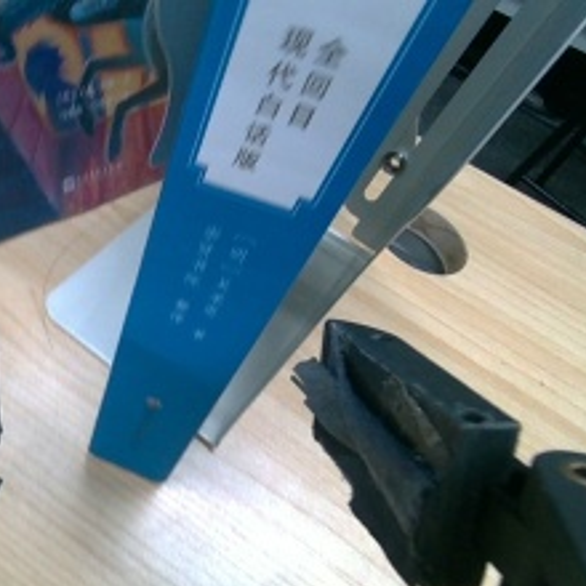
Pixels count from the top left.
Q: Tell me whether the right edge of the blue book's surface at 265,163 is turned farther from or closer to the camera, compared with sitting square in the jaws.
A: Closer.
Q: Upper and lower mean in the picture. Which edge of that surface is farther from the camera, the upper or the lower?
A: Lower.
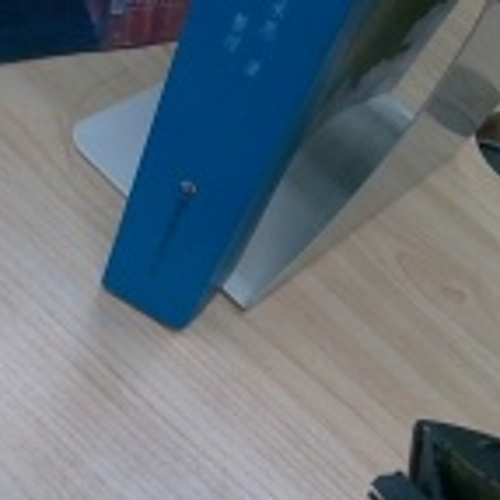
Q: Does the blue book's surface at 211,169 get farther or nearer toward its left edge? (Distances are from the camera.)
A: Farther.
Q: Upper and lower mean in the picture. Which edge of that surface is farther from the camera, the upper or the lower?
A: Lower.
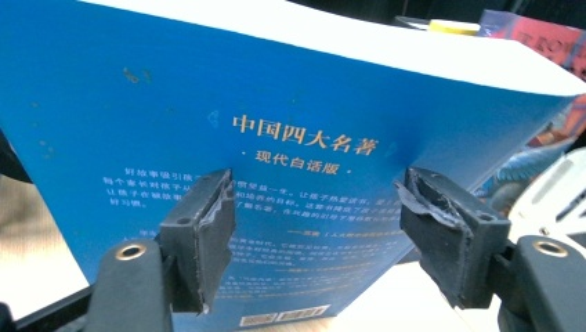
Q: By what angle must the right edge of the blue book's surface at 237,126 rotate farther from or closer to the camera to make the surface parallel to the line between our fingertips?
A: Turn it closer to the camera by 3°.
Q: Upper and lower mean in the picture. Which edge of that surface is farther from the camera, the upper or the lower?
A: Lower.
